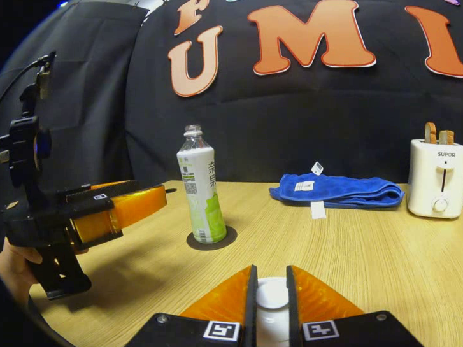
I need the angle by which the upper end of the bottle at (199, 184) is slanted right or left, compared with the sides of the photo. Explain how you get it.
Ends: upper (192, 125); lower (212, 242)
Result: Left by 10°.
